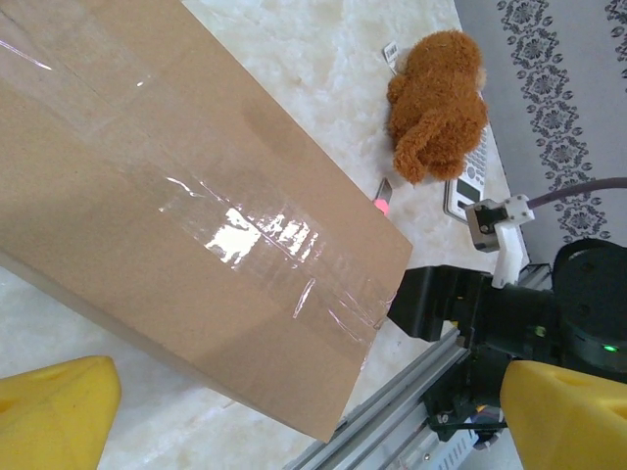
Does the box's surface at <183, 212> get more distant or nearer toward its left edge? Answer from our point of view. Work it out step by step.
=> Normal (right, down, forward): (0.58, -0.13, -0.80)
Result: Nearer.
